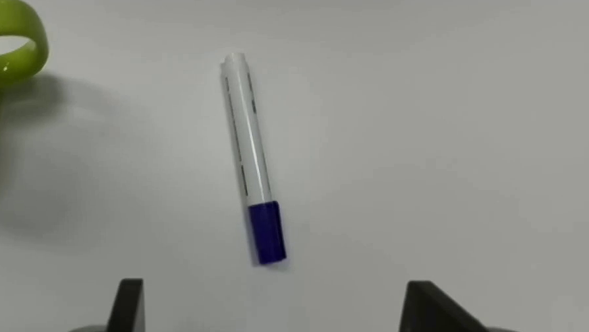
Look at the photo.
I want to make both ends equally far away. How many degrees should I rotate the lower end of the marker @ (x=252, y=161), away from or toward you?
turn it away from me by 11 deg

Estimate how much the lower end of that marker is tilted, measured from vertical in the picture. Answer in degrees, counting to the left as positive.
-11

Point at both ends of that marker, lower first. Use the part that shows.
(x=272, y=263) and (x=230, y=54)

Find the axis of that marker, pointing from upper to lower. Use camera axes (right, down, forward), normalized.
[0.21, 0.97, -0.15]

